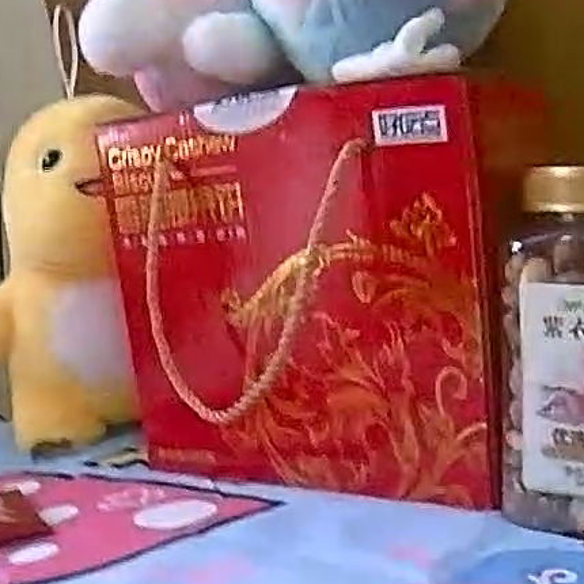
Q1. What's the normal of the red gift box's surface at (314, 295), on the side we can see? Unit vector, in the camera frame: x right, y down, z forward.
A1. (-0.54, 0.16, -0.83)

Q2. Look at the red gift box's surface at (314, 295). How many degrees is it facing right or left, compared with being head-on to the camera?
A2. Left by 32°

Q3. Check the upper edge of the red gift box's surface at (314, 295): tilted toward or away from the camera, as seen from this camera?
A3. Toward the camera

